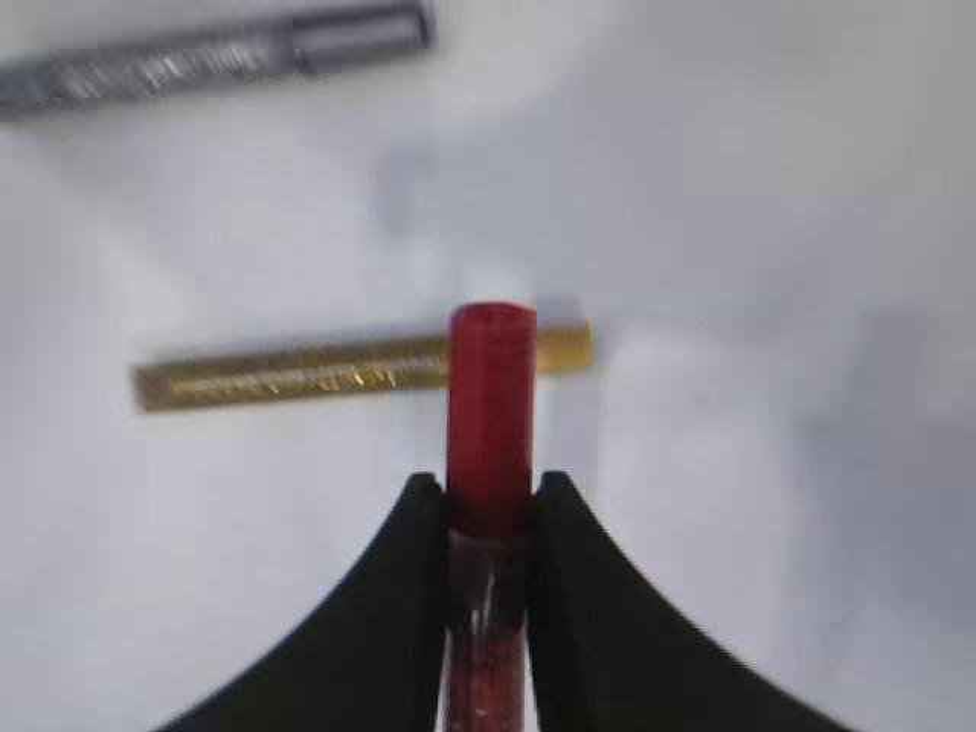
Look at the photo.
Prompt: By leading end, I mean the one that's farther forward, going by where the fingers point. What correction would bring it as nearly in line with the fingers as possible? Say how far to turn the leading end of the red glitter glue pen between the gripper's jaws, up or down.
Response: Turn it 75 degrees down.

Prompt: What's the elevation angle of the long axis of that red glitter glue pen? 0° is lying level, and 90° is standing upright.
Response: 4 degrees.

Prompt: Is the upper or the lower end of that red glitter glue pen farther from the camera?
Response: The lower end.

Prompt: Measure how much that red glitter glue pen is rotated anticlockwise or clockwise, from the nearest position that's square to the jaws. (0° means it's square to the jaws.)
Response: 1 degree clockwise.

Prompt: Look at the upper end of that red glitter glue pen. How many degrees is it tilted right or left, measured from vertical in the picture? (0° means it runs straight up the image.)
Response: 1 degree right.

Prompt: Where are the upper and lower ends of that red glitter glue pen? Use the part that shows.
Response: (494,304) and (484,731)

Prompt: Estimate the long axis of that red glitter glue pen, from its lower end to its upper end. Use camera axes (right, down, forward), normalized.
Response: (0.02, -0.98, -0.19)

